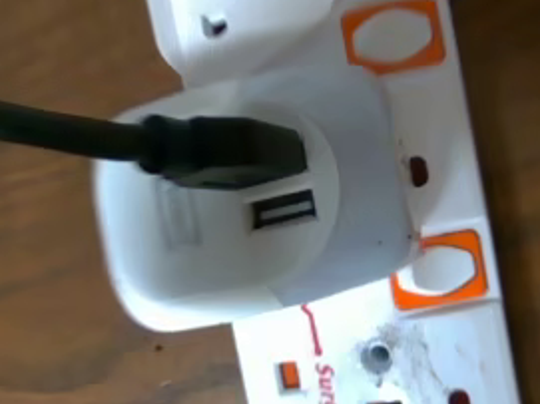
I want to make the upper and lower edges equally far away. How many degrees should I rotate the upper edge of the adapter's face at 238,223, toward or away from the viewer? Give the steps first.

Normal (right, down, forward): (-0.37, -0.01, -0.93)
Result: Turn it away from the viewer by 2 deg.

